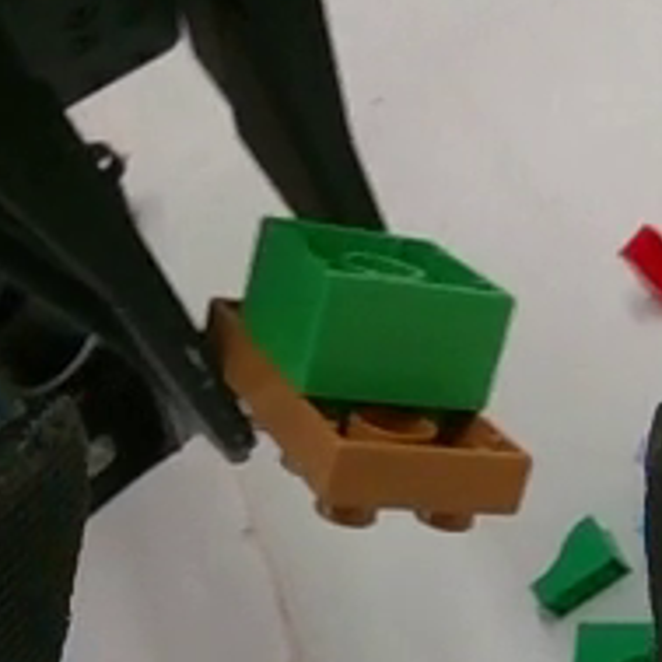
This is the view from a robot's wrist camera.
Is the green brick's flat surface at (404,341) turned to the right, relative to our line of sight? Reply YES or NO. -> YES
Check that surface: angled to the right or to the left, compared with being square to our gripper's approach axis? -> to the right
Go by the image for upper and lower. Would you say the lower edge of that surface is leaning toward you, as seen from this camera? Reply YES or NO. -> NO
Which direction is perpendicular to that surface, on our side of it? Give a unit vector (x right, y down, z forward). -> (0.34, 0.31, -0.89)
